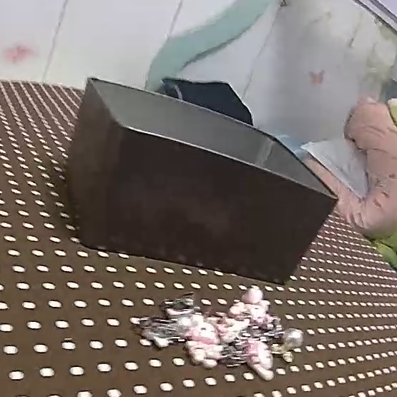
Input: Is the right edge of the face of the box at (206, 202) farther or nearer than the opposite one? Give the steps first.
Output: Normal (right, down, forward): (0.32, 0.51, -0.80)
Result: farther
